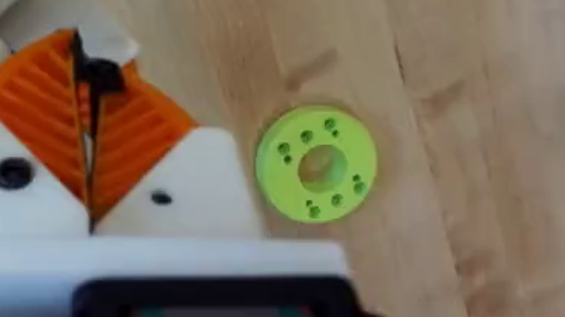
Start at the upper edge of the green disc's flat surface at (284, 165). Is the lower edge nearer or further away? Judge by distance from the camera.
further away

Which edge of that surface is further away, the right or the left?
the right edge

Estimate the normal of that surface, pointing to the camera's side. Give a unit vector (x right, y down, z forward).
(0.39, 0.35, -0.85)

